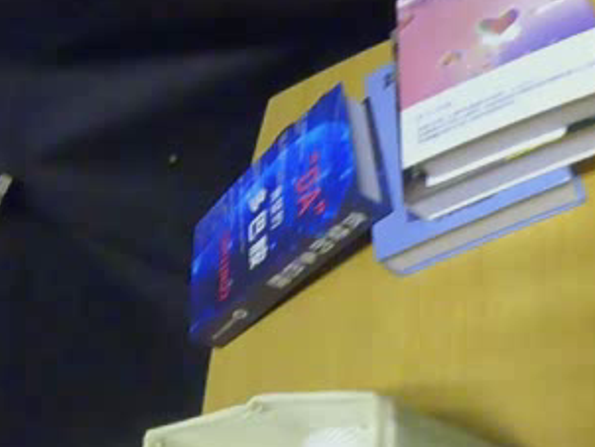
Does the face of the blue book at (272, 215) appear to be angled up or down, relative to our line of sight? up
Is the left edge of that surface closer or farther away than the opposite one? farther away
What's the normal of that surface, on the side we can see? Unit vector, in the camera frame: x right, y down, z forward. (-0.80, -0.36, -0.48)
